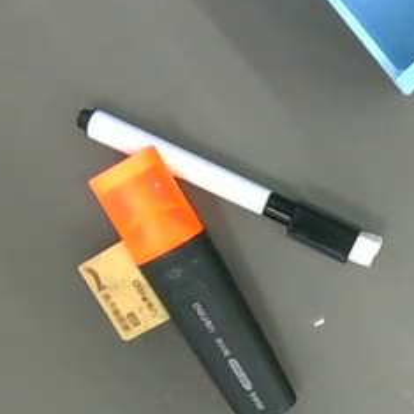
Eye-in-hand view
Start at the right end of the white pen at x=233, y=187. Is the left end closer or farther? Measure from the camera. farther
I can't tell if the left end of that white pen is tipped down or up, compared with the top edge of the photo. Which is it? up
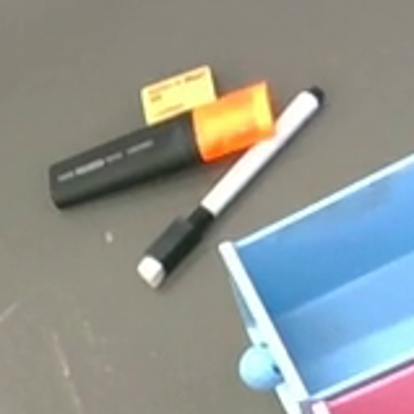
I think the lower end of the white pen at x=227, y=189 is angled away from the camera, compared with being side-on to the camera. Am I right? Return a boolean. false
